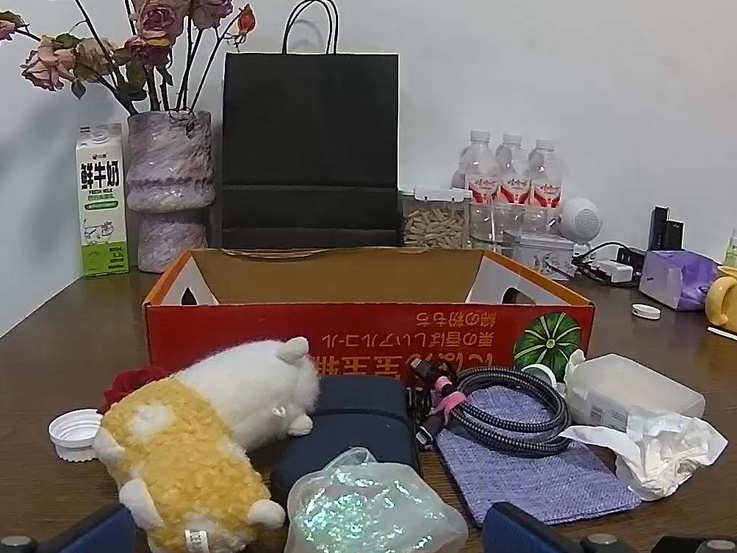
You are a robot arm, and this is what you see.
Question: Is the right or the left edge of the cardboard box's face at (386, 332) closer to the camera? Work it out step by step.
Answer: Normal (right, down, forward): [0.17, 0.22, -0.96]
Result: the left edge

